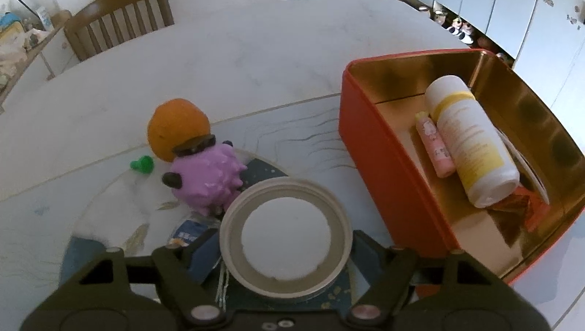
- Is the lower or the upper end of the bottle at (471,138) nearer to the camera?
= the lower end
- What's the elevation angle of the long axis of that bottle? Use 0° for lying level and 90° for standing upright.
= 0 degrees
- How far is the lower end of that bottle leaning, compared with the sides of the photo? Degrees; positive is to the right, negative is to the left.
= 29
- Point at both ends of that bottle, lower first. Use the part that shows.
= (500,200) and (435,80)
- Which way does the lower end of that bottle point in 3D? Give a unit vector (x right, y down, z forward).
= [0.08, 0.81, -0.59]
